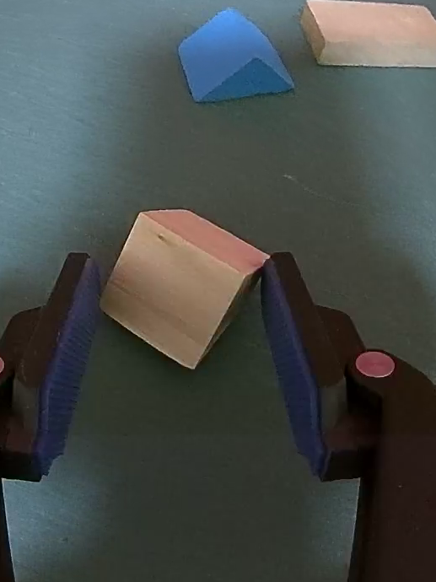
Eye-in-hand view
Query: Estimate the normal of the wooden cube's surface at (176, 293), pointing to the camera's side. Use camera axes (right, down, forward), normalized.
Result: [-0.30, 0.34, -0.89]
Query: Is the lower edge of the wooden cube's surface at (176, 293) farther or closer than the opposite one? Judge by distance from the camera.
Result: farther
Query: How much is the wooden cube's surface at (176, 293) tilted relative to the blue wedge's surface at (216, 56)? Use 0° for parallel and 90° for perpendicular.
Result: 31°
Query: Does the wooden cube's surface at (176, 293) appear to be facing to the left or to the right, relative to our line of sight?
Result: to the left
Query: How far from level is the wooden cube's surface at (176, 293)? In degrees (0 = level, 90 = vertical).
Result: 49°
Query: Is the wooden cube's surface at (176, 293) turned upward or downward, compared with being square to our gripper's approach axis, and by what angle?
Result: upward by 12°
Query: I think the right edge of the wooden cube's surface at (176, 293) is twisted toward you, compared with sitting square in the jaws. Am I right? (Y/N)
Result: Y
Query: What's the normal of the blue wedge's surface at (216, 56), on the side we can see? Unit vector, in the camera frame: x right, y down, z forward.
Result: [-0.55, -0.14, -0.82]
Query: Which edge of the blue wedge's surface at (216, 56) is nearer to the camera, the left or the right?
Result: the right edge
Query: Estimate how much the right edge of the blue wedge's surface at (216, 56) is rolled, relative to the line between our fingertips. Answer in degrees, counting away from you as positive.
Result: -38
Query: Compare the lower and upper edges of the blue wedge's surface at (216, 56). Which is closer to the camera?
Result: the lower edge
